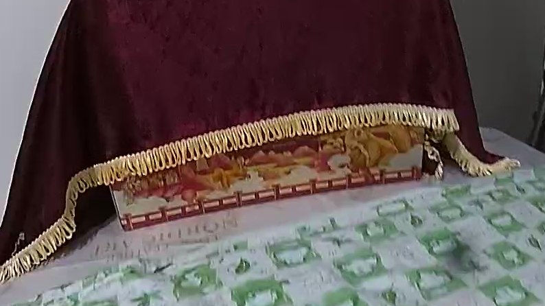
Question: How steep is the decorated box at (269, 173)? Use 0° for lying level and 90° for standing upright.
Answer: 3 degrees.

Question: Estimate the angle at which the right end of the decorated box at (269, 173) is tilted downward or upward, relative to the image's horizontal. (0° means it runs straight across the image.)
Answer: Upward by 11 degrees.

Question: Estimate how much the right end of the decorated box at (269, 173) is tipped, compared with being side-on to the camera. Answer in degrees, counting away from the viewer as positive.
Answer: 7

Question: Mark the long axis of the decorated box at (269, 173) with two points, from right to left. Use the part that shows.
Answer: (425, 148) and (115, 210)

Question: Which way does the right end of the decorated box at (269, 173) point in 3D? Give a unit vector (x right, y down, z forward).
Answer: [0.98, -0.17, 0.13]

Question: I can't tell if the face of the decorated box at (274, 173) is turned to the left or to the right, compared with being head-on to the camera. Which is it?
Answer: To the right.

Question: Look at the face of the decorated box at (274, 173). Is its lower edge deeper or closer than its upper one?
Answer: Deeper.

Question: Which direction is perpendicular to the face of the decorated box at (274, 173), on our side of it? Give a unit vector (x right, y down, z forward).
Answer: [0.18, 0.33, -0.93]

